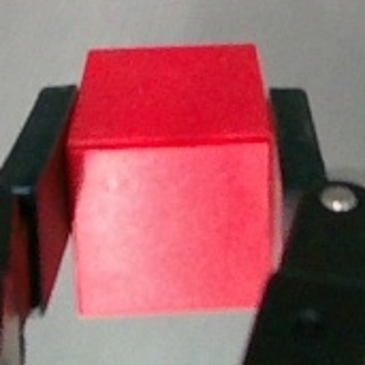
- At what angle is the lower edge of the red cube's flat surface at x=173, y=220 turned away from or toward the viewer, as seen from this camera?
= Away by 33 degrees
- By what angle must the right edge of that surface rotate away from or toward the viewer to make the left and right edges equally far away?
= Turn it toward the viewer by 2 degrees
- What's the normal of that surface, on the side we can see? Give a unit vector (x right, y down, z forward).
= x=0.04, y=0.51, z=-0.86
